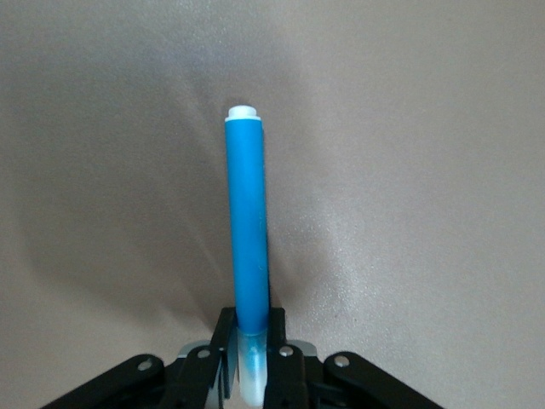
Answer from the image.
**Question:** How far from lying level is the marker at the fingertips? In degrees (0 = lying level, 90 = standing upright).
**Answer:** 1 degree

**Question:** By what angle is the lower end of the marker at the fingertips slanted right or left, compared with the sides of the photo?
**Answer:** 2 degrees right

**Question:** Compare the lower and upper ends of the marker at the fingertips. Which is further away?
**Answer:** the lower end

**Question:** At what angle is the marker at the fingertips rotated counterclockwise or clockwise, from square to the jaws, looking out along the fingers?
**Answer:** 1 degree counterclockwise

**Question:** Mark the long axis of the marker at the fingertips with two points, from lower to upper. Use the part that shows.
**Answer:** column 255, row 406 and column 243, row 105

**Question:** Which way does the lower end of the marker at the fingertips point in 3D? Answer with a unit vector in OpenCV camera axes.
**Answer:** [0.03, 0.99, 0.14]

